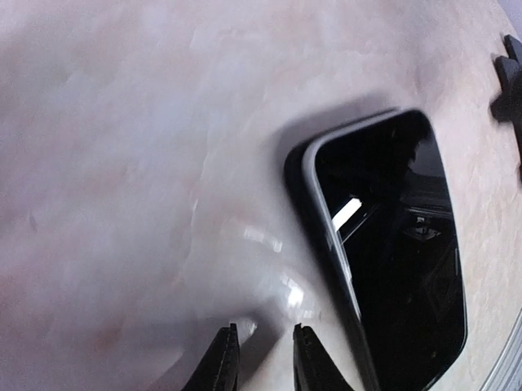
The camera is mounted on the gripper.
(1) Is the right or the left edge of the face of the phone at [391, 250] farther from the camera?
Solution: right
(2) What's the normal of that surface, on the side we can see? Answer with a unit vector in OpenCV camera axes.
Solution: x=0.32, y=-0.04, z=-0.95
